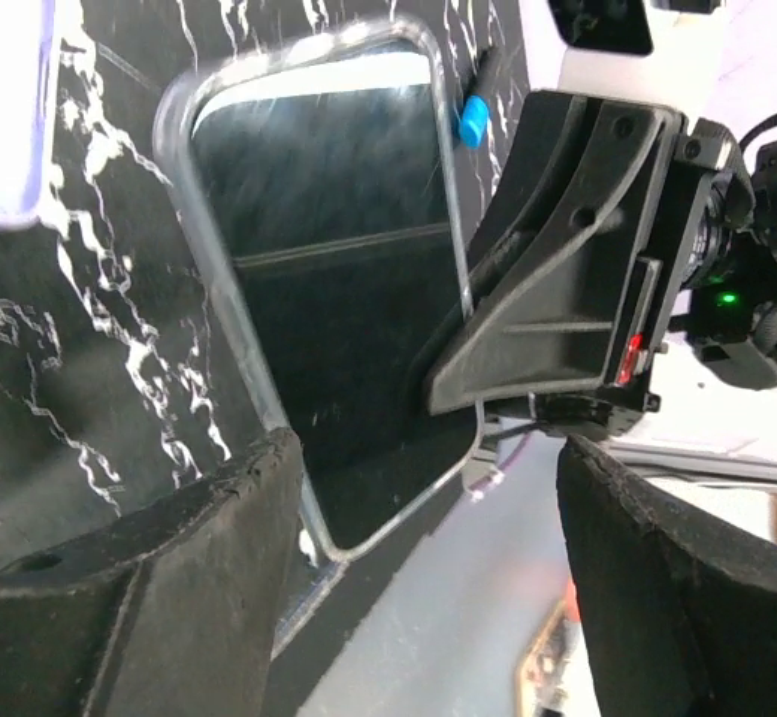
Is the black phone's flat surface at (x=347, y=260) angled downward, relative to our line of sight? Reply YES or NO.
YES
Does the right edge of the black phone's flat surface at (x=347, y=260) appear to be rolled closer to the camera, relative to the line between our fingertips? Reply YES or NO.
NO
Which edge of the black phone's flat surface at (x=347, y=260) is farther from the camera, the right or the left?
the right edge
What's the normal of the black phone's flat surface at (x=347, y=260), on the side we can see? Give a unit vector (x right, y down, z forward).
[0.64, 0.34, -0.69]
